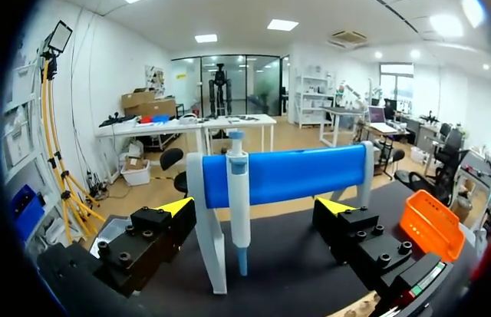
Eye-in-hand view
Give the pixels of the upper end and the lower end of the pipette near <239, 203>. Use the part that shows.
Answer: <236, 130> and <245, 276>
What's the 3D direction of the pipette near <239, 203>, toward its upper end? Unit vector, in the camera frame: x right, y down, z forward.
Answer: (-0.03, -0.98, -0.19)
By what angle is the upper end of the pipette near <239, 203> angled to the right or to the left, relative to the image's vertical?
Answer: to the left by 3°
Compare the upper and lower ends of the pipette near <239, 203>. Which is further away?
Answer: the lower end
